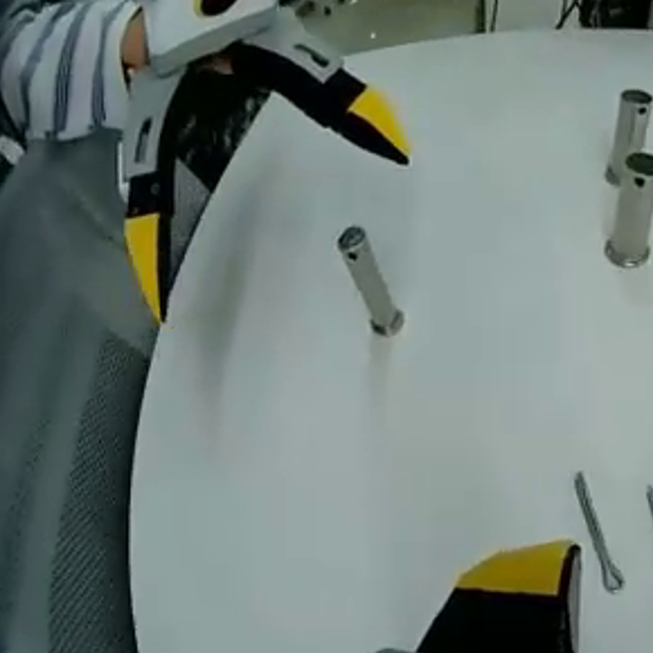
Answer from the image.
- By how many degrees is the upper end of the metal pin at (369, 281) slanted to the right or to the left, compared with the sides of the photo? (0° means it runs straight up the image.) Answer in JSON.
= {"direction": "left", "degrees": 23}
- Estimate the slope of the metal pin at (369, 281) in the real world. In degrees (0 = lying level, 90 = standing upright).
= 89°
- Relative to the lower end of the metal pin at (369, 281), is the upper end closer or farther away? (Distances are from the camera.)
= closer
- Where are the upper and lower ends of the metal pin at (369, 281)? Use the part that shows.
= (348, 228) and (393, 334)
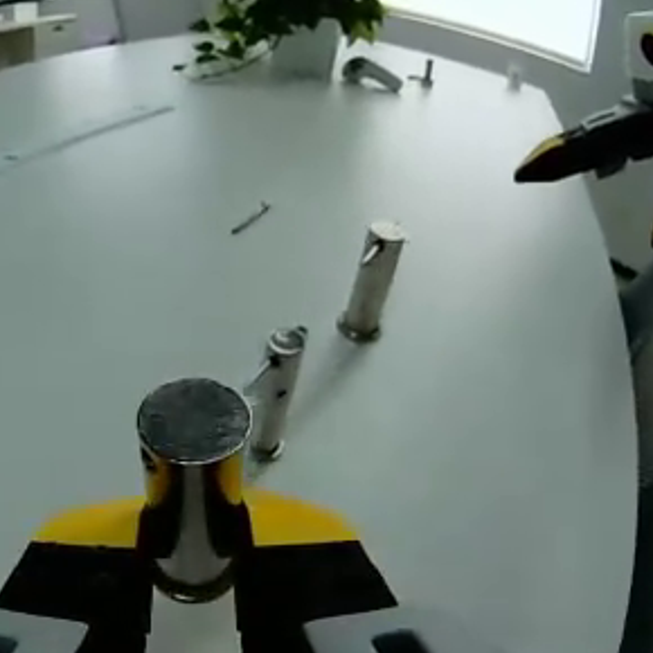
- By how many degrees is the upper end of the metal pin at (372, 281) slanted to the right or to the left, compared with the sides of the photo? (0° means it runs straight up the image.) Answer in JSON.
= {"direction": "right", "degrees": 16}
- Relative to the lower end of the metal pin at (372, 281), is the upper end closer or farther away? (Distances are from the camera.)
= closer
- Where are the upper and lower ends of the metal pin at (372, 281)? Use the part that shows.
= (388, 221) and (354, 341)
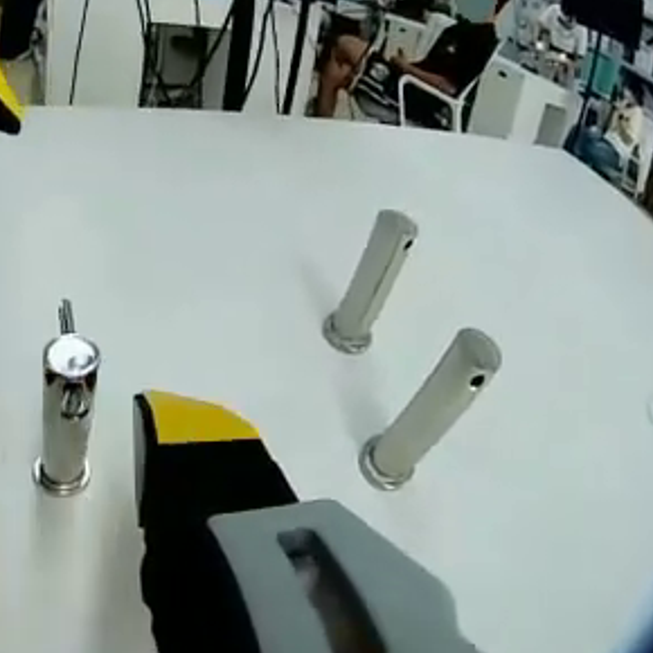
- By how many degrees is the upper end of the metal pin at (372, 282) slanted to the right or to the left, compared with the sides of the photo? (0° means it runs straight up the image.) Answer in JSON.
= {"direction": "right", "degrees": 26}
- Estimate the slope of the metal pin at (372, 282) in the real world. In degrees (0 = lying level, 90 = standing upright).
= 89°
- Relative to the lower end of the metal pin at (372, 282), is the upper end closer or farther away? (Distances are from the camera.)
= closer
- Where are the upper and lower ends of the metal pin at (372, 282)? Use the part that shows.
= (402, 214) and (337, 347)
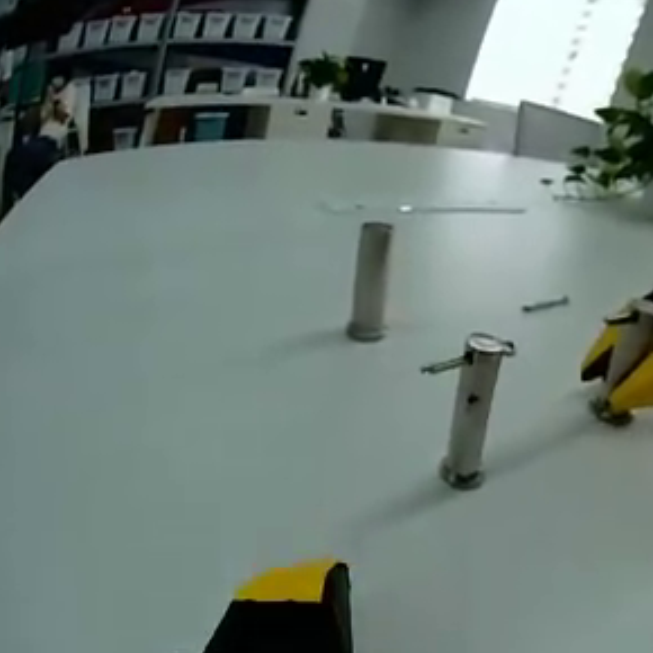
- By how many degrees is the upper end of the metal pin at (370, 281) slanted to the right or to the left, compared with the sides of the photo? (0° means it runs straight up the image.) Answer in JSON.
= {"direction": "right", "degrees": 5}
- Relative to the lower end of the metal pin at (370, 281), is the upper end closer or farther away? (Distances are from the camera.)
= closer
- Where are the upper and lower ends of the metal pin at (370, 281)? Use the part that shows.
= (376, 222) and (366, 341)
